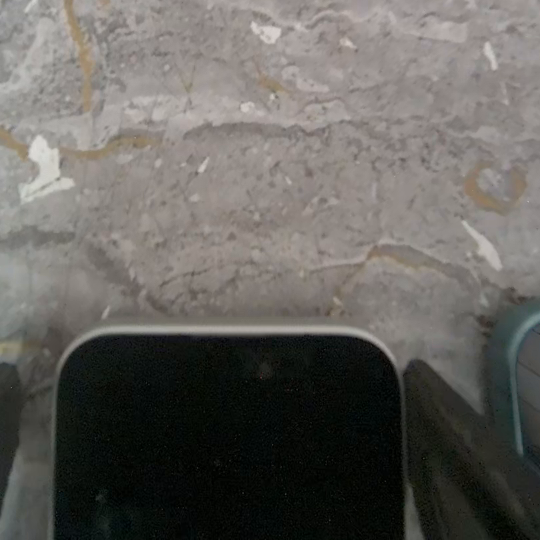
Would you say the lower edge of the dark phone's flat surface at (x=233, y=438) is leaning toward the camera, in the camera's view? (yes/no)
No
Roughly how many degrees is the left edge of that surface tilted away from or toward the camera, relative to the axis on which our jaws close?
Away from the camera by 1°
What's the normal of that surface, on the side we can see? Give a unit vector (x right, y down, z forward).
x=0.13, y=0.20, z=-0.97
